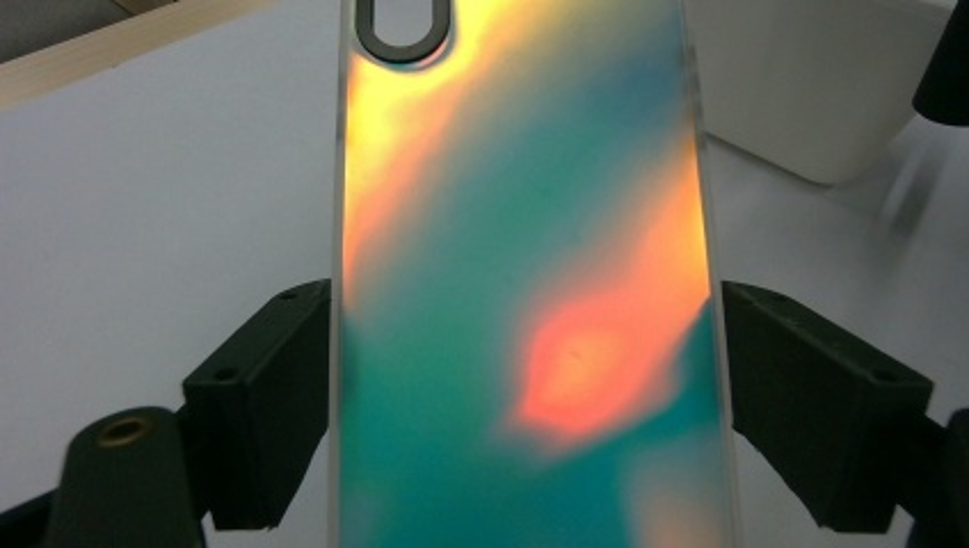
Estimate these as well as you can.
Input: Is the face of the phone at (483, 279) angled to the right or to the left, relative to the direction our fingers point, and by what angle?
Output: to the right by 3 degrees
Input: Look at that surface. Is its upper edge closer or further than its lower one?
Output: further
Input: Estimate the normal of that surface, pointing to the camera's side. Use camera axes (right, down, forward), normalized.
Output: x=0.04, y=-0.18, z=-0.98
